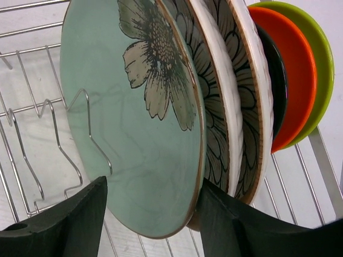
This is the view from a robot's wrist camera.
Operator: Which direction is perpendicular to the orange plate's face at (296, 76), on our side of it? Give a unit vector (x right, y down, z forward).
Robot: (-0.47, 0.23, -0.85)
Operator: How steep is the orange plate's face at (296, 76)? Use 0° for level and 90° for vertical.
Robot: 52°
